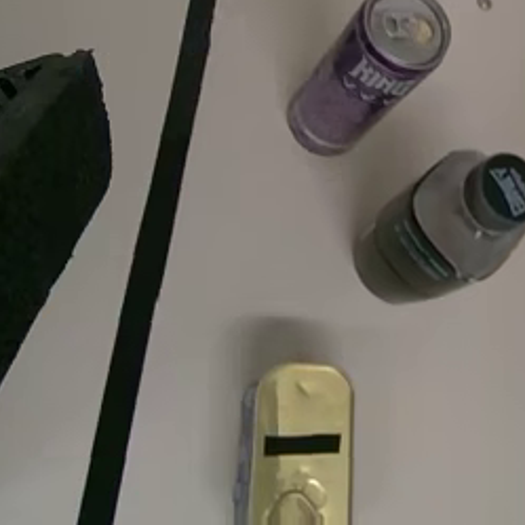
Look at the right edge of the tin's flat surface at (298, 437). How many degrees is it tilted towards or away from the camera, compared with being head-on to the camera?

15 deg away

